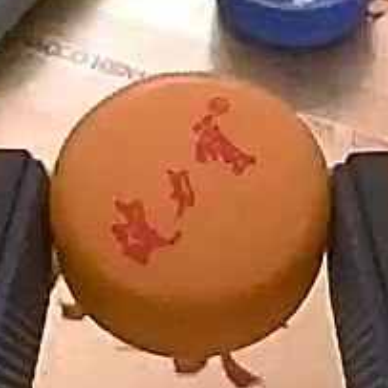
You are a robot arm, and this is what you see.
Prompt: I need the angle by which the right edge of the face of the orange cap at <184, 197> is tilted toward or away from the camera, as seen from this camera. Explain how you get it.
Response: Normal (right, down, forward): (-0.01, -0.39, -0.92)
Result: 1 degree toward

